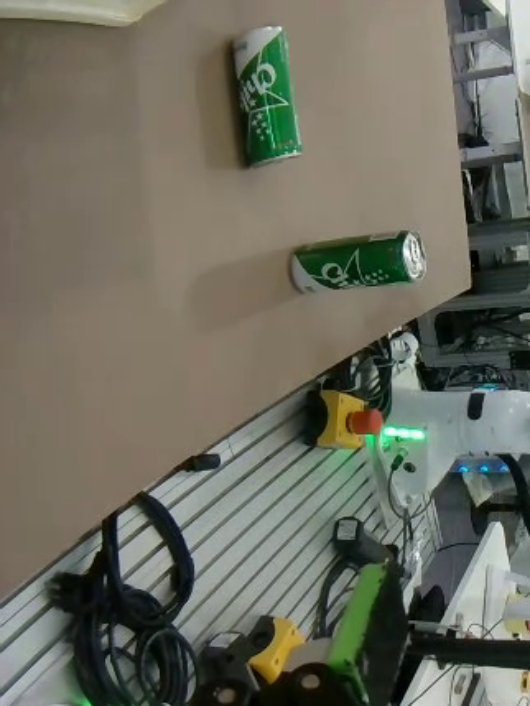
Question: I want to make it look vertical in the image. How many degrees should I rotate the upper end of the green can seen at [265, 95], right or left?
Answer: Turn it right by 8 degrees

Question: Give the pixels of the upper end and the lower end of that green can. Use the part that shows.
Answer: [257, 28] and [275, 162]

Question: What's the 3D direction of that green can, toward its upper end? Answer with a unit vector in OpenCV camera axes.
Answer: (-0.26, -0.94, -0.23)

